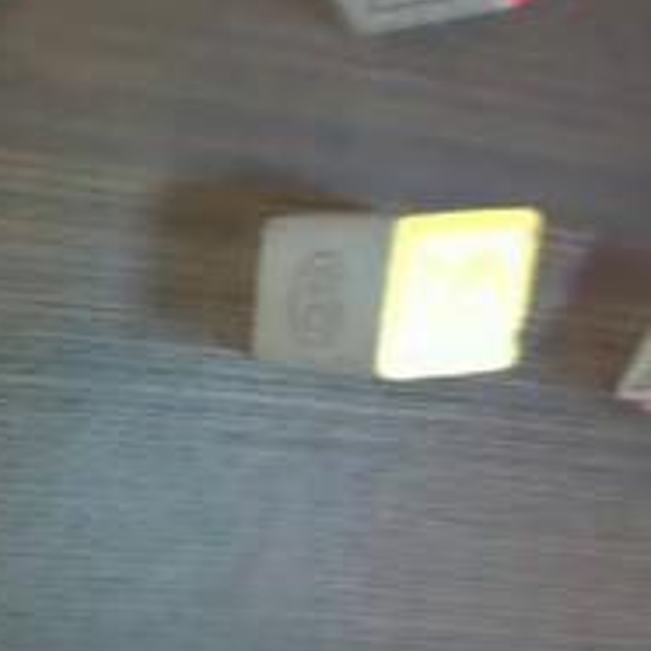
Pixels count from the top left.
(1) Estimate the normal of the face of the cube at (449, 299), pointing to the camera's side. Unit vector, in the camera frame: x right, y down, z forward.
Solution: x=0.66, y=0.16, z=-0.73
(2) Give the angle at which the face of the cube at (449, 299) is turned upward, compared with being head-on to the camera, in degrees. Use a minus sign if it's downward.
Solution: -13
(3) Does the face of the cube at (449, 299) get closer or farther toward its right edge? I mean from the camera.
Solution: Farther
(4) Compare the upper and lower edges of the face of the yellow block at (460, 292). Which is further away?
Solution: Lower
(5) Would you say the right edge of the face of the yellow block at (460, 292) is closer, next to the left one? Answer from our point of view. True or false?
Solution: False
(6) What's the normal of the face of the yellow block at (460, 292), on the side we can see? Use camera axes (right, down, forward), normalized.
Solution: x=0.66, y=0.17, z=-0.73
